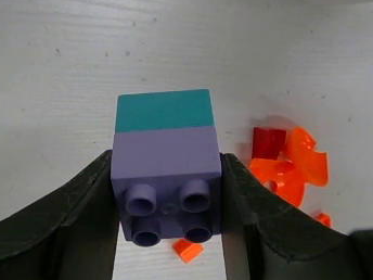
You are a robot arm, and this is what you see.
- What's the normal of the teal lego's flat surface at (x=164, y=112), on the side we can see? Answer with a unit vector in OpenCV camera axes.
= [-0.08, -0.69, -0.72]
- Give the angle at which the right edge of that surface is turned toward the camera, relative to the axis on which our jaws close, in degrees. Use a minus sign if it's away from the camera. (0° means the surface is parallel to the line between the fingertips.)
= 4
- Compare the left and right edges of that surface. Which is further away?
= The left edge.
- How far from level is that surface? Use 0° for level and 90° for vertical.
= 59°.
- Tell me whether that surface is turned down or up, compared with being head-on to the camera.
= Up.
